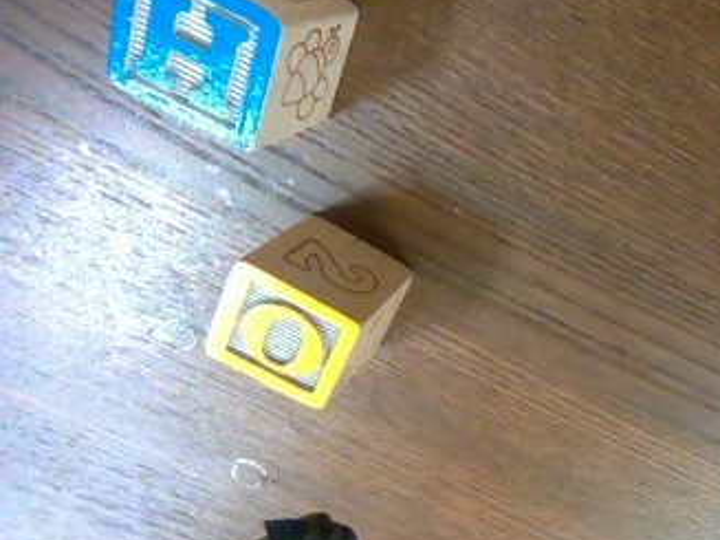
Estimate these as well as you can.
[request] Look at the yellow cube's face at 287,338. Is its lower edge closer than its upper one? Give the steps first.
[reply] Normal (right, down, forward): (-0.45, 0.40, -0.80)
Result: No
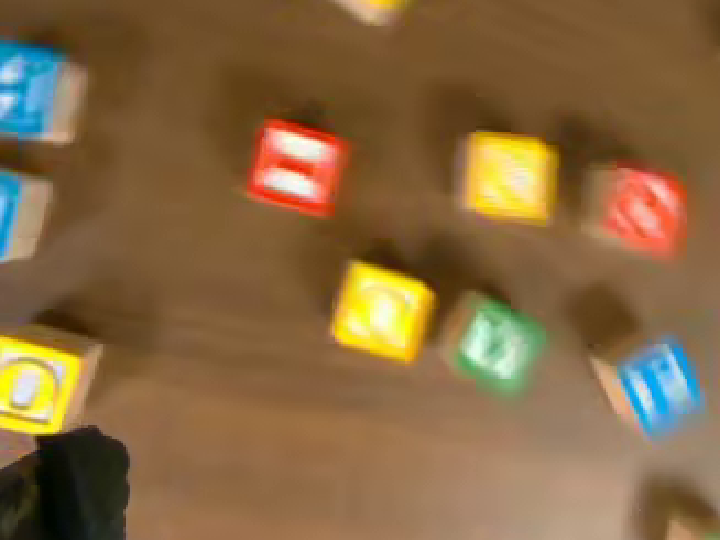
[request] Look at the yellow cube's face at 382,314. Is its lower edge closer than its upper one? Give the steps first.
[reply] Normal (right, down, forward): (0.07, 0.11, -0.99)
Result: No
